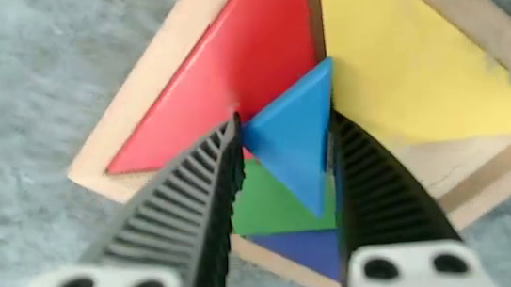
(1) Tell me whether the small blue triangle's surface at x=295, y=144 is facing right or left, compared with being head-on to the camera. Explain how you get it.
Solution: Normal (right, down, forward): [-0.19, 0.59, -0.79]
Result: Left
